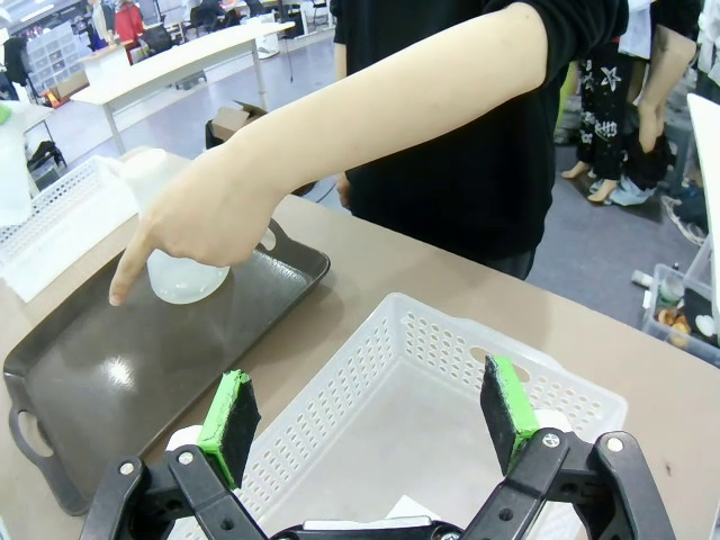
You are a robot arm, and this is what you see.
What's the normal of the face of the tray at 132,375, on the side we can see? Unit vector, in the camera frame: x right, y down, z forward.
[-0.10, -0.71, -0.70]
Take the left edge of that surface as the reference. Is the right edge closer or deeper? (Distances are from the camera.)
closer
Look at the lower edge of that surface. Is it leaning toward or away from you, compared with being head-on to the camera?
toward
